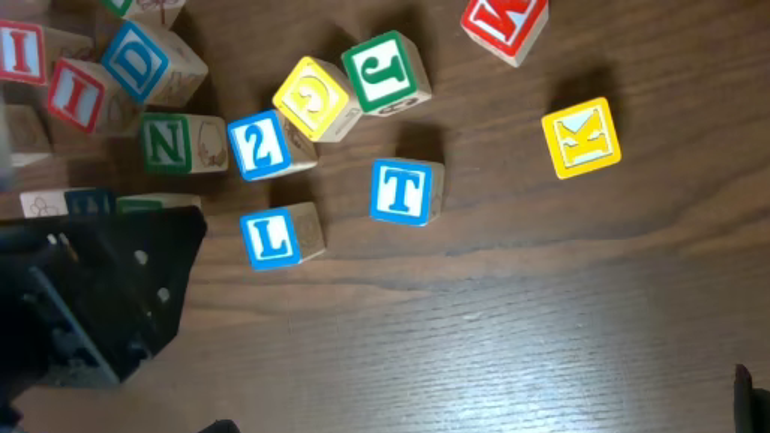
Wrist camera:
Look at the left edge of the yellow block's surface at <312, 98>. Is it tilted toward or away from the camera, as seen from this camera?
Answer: Away.
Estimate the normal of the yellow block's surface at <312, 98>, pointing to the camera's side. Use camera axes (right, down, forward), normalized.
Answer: [-0.33, 0.14, -0.93]
